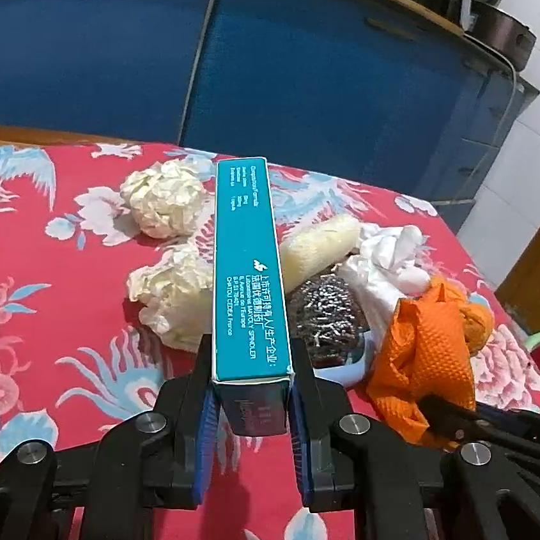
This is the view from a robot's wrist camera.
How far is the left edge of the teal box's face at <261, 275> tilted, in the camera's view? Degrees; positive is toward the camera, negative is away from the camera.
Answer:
-7
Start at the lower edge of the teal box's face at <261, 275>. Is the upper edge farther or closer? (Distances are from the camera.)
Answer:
farther
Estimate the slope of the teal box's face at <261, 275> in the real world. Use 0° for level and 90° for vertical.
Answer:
25 degrees
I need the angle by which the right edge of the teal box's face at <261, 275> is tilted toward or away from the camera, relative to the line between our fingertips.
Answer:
toward by 7 degrees
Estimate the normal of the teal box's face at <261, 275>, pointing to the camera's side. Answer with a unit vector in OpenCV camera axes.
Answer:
[-0.08, -0.56, -0.82]
